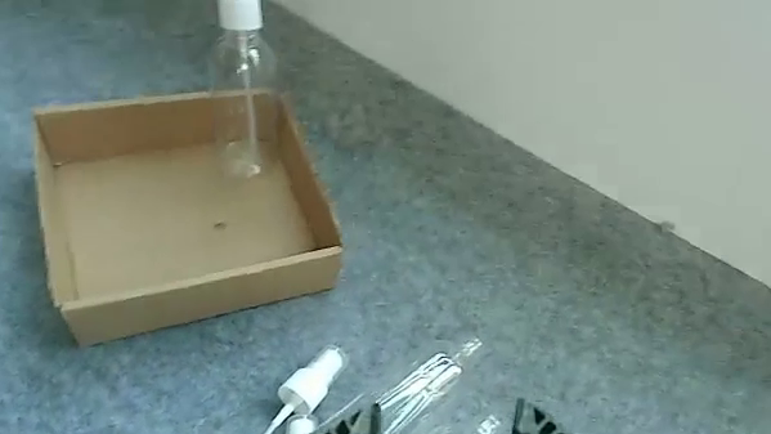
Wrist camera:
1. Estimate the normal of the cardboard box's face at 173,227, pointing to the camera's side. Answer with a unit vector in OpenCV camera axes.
x=0.16, y=-0.64, z=-0.75
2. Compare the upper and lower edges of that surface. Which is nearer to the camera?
The lower edge
